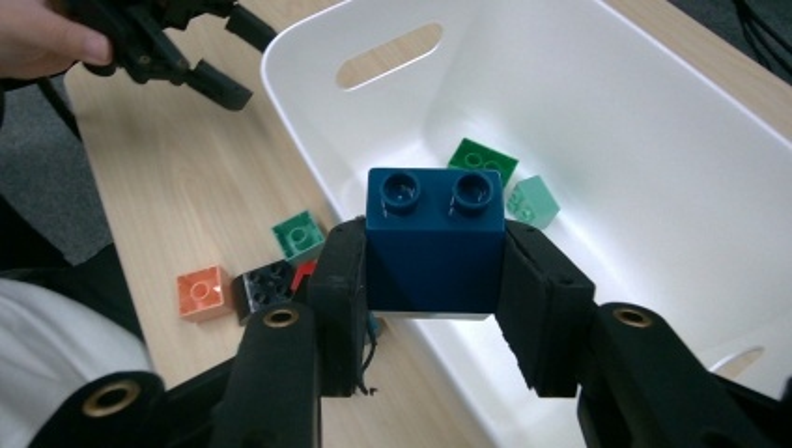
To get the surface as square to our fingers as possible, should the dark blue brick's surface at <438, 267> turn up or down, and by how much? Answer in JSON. {"turn": "up", "degrees": 4}
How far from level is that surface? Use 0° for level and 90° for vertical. 49 degrees
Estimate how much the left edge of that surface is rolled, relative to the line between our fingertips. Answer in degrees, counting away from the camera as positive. 4
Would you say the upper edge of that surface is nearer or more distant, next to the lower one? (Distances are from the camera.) nearer
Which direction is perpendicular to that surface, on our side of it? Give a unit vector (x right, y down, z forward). (-0.06, 0.38, -0.92)
